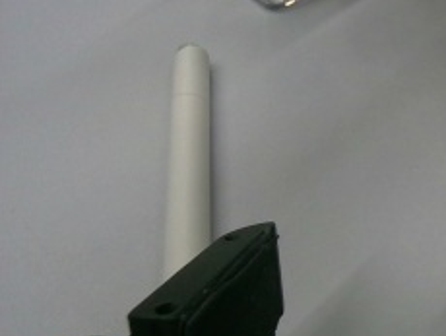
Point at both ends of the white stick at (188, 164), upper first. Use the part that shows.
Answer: (193, 45) and (184, 278)
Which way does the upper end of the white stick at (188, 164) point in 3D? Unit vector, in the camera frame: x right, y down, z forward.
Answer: x=0.02, y=-0.83, z=0.56
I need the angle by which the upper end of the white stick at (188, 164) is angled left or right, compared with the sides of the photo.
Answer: 2 deg right
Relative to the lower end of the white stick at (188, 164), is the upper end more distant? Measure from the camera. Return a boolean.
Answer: true
